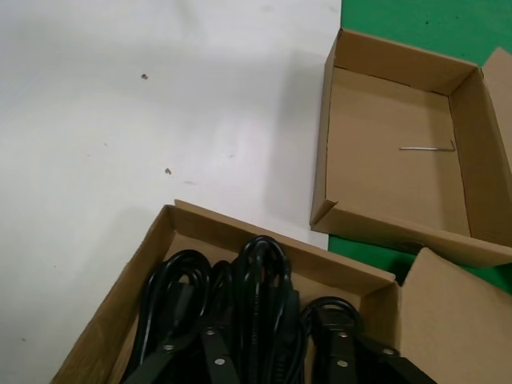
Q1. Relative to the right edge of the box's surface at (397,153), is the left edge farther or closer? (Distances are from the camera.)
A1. closer

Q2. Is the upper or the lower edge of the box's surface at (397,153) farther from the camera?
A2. the upper edge

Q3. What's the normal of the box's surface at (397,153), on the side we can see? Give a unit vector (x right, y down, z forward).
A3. (0.15, -0.43, -0.89)

